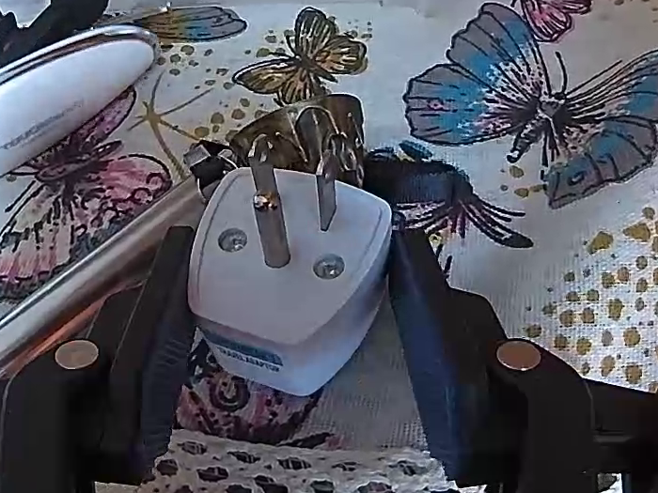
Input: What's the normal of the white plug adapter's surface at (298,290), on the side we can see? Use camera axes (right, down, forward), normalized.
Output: (-0.05, -0.48, -0.87)
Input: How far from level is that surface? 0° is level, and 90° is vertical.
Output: 2°
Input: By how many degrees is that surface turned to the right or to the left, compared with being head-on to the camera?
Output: left by 6°
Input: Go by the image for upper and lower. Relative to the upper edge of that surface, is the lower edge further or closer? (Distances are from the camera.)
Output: closer
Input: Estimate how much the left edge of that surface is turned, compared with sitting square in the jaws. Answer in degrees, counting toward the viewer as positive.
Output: -6
